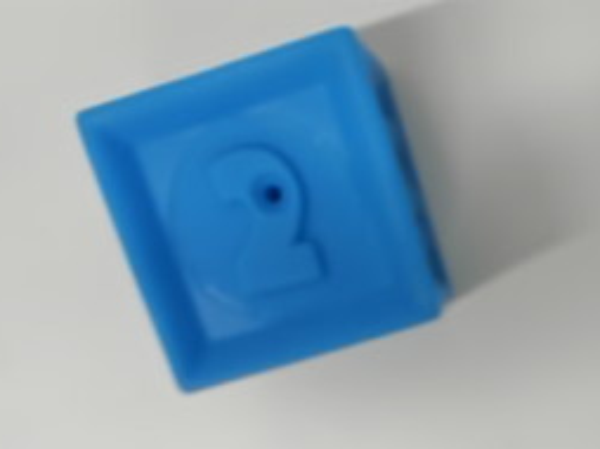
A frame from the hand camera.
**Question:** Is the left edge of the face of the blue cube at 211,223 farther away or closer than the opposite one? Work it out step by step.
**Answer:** Normal (right, down, forward): (-0.18, 0.03, -0.98)
Result: Farther away

